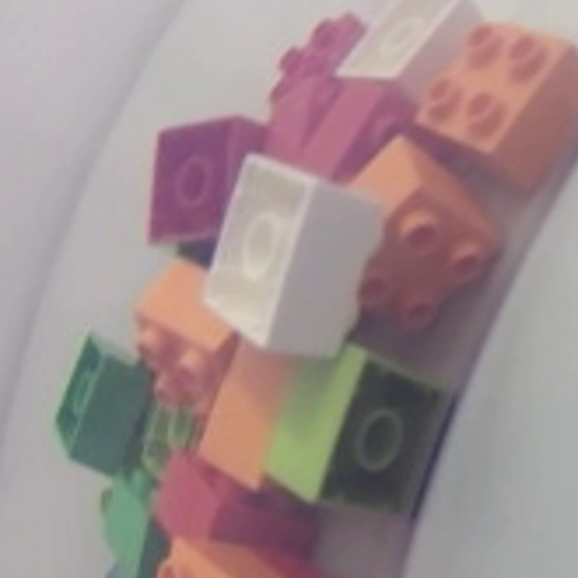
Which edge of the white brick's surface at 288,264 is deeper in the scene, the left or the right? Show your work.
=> Normal (right, down, forward): (0.59, 0.21, -0.78)
Result: Right
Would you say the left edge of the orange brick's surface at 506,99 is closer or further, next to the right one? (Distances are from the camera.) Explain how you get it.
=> Normal (right, down, forward): (0.56, 0.20, -0.80)
Result: Closer
